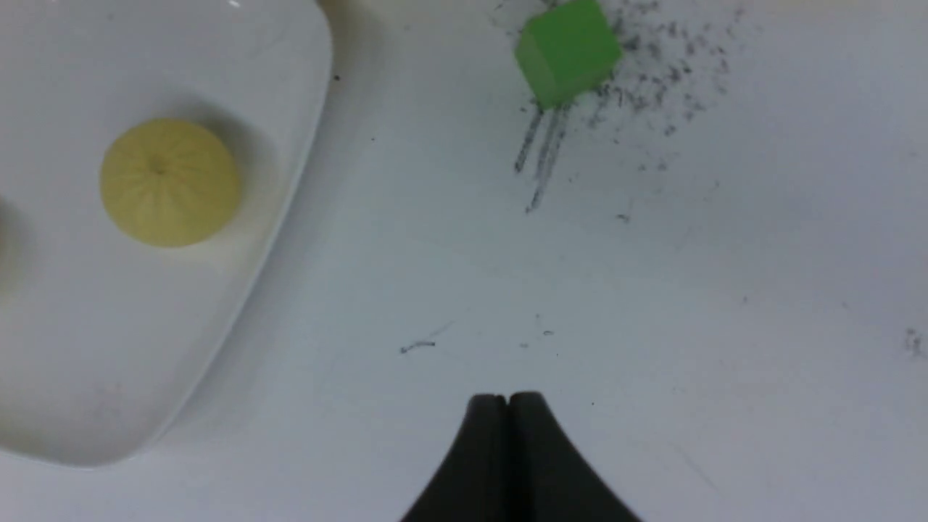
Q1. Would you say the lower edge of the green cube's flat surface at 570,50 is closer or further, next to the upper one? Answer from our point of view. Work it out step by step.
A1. Normal (right, down, forward): (0.03, -0.09, -1.00)
Result: closer

